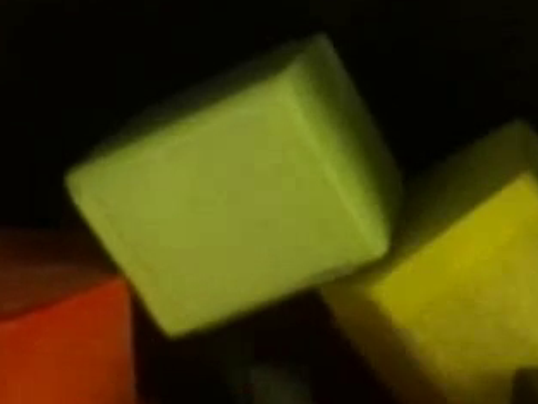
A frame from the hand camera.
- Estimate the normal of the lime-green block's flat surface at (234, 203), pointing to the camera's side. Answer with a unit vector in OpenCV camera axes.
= (-0.09, 0.40, -0.91)
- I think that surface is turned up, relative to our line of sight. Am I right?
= no
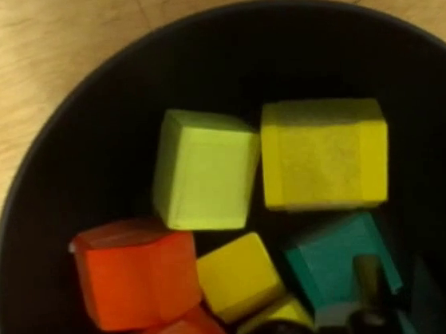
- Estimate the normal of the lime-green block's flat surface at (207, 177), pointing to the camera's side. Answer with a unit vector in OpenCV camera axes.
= (0.27, 0.26, -0.93)
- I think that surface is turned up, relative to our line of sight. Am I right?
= no
